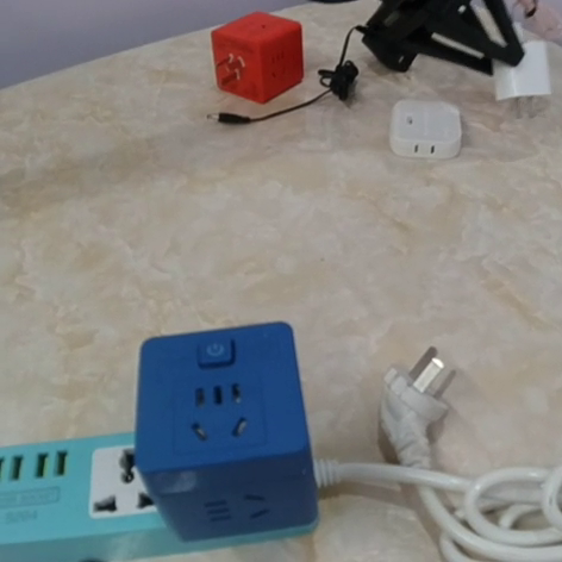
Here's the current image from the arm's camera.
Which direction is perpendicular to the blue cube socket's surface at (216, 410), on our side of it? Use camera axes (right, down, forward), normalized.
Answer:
[-0.05, -0.72, -0.70]
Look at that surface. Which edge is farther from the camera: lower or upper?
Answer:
the upper edge
